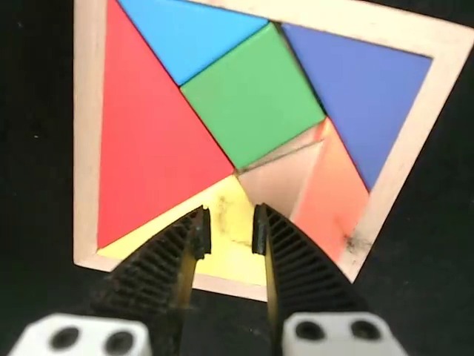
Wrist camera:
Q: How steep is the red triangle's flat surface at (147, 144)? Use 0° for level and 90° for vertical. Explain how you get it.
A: Normal (right, down, forward): x=0.00, y=0.41, z=-0.91
Up: x=0.01, y=0.42, z=-0.91
Result: 1°
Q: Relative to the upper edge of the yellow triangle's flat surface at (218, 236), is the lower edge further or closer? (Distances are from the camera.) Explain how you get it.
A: Normal (right, down, forward): x=0.03, y=0.43, z=-0.90
Result: further
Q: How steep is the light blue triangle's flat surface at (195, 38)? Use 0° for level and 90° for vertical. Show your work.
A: Normal (right, down, forward): x=0.01, y=0.40, z=-0.92
Up: x=0.01, y=0.42, z=-0.91
Result: 1°
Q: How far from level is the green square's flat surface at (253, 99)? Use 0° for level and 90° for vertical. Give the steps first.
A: Normal (right, down, forward): x=0.00, y=0.41, z=-0.91
Up: x=0.01, y=0.42, z=-0.91
Result: 1°
